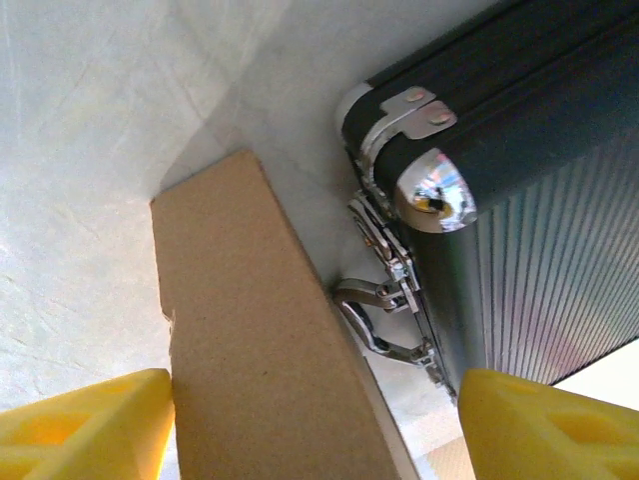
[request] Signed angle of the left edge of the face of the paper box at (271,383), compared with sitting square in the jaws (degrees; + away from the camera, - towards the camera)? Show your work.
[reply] Normal (right, down, forward): x=-0.30, y=-0.58, z=-0.75
Line between the fingertips: x=1.00, y=-0.01, z=0.01
Result: 18
